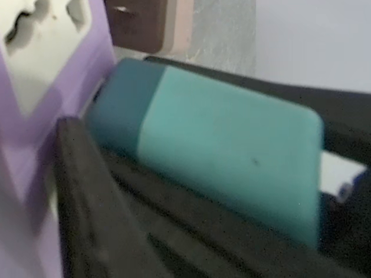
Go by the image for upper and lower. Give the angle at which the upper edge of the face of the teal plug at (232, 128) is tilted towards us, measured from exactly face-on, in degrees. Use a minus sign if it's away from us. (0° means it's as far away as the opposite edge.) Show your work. Normal (right, down, forward): x=0.06, y=-0.61, z=-0.79
Result: -39
